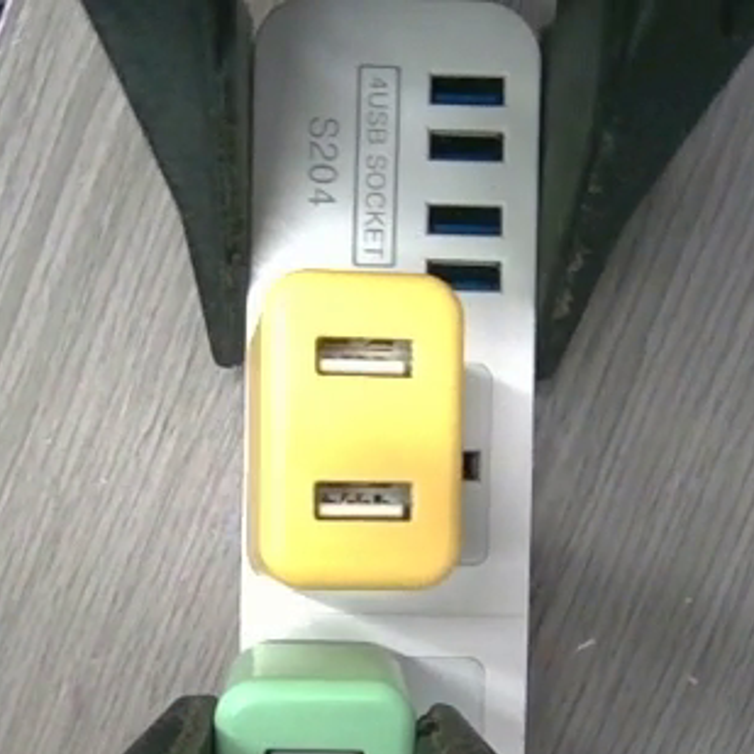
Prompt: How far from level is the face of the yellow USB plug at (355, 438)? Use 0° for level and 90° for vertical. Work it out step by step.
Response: Normal (right, down, forward): [0.10, -0.19, -0.98]
Up: [-0.02, -0.18, -0.98]
Result: 7°

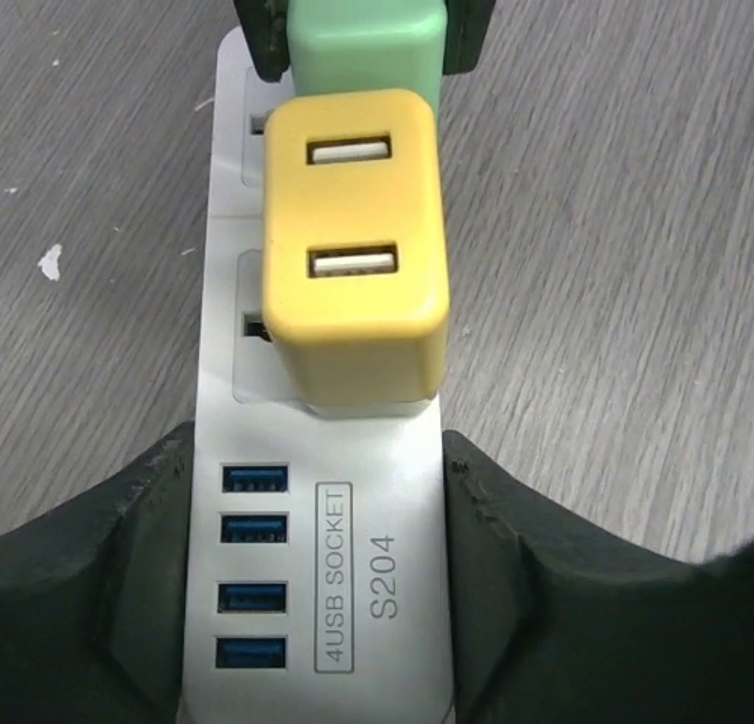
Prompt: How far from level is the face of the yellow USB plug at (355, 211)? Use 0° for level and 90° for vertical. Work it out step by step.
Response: Normal (right, down, forward): [0.00, -0.31, -0.95]
Up: [0.03, -0.31, -0.95]
Result: 2°

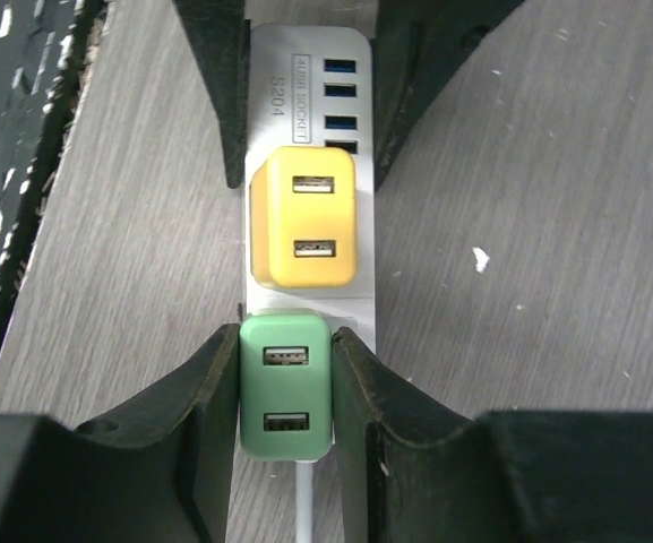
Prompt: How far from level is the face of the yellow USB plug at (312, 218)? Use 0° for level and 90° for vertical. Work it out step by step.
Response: Normal (right, down, forward): [0.23, -0.03, -0.97]
Up: [0.06, -0.01, -1.00]
Result: 10°

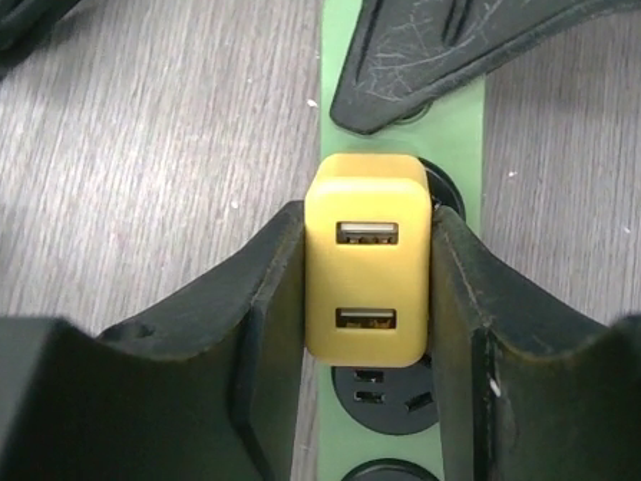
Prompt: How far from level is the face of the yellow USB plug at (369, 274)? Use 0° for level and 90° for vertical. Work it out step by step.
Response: Normal (right, down, forward): [-0.11, 0.29, -0.95]
Up: [0.08, 0.02, -1.00]
Result: 19°

